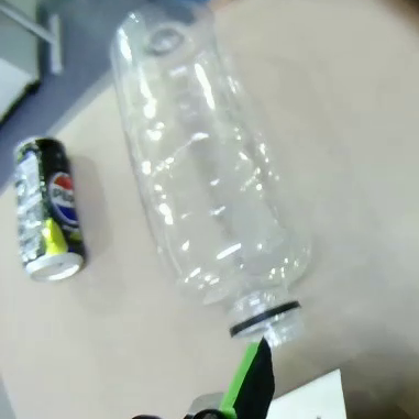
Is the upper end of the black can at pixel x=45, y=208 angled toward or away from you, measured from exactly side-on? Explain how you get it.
Ends: upper x=42, y=136; lower x=55, y=280
Axis, lower to upper (right, down, forward): (-0.26, -0.90, 0.36)
Result: Away from me
